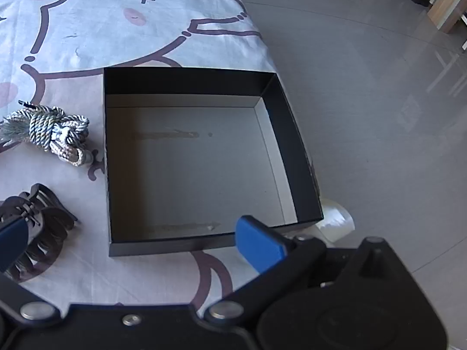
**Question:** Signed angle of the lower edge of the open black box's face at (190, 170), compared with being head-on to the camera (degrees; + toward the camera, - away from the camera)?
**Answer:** 25

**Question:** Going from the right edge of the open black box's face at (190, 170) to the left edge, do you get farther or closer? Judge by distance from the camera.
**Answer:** closer

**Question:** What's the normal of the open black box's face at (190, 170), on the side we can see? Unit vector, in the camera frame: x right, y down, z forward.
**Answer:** x=0.35, y=-0.40, z=-0.85

